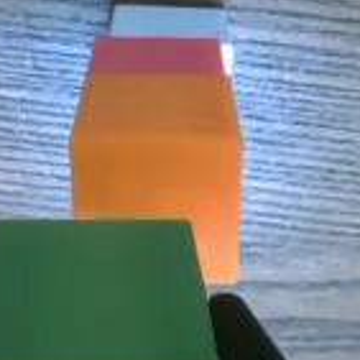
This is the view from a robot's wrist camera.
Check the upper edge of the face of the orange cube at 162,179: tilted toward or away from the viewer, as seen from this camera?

Toward the viewer

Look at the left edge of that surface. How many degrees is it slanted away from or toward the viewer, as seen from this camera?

0°

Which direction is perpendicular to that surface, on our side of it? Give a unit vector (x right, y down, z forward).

[0.01, 0.45, -0.89]

